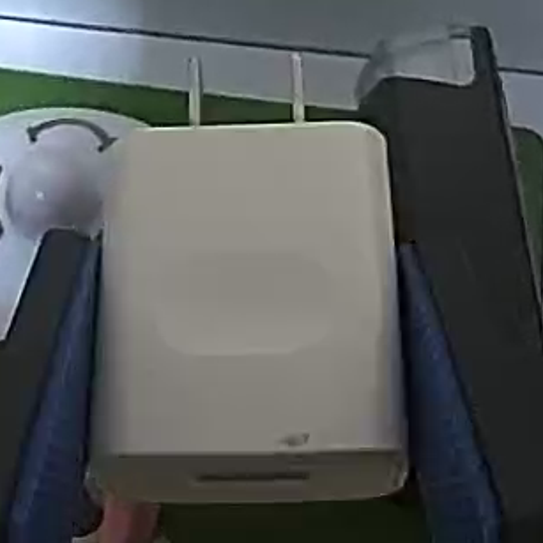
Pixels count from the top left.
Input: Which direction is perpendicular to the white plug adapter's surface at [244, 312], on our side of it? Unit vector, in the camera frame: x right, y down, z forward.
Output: [-0.08, -0.41, -0.91]
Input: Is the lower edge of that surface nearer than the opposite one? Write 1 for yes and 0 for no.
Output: 1
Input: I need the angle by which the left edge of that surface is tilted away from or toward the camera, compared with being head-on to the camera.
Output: 7° away.
